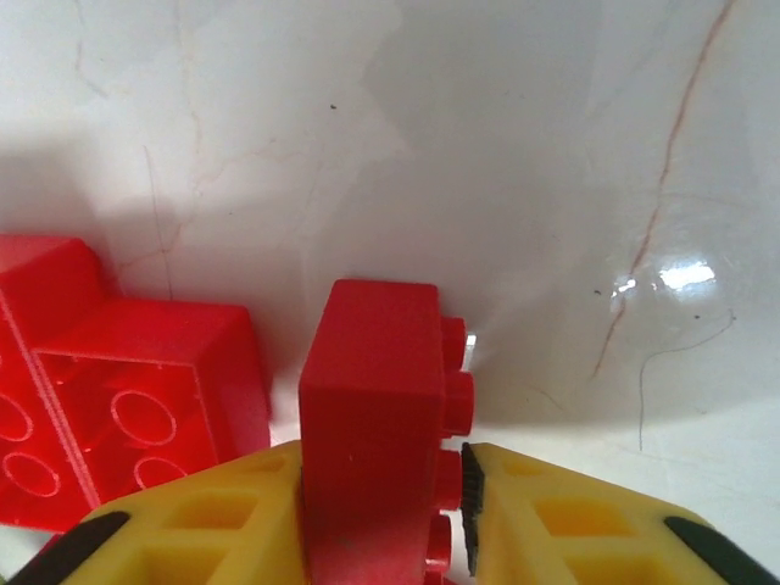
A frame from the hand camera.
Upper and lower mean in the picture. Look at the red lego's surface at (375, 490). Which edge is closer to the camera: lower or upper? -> Upper
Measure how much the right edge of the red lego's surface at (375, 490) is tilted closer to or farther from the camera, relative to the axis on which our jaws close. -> 2° closer
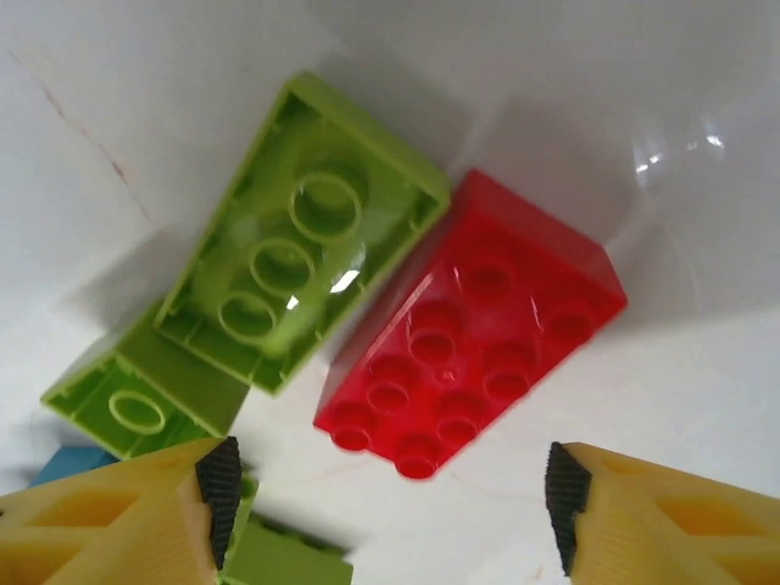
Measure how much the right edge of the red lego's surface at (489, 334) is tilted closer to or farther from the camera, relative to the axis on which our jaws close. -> 10° closer
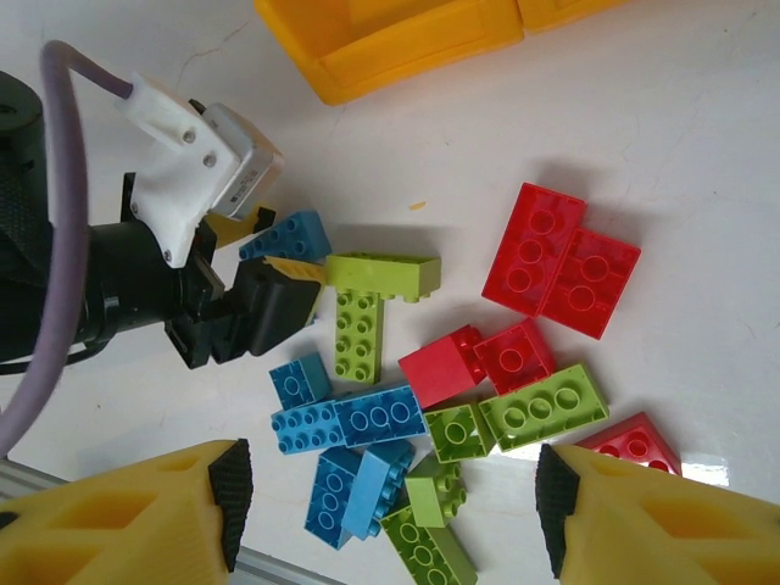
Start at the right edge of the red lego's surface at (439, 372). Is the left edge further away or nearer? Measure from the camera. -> Further away
